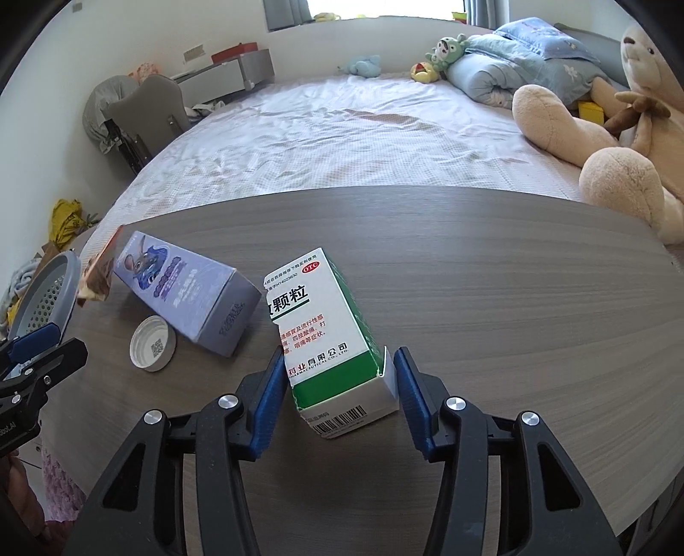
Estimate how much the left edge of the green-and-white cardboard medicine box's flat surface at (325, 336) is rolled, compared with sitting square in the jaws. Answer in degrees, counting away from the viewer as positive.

17

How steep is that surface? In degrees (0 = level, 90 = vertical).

10°

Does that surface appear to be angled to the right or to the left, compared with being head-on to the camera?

Left

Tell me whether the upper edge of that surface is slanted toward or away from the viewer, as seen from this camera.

Away

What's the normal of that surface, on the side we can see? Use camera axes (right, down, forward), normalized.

(-0.29, -0.62, -0.73)

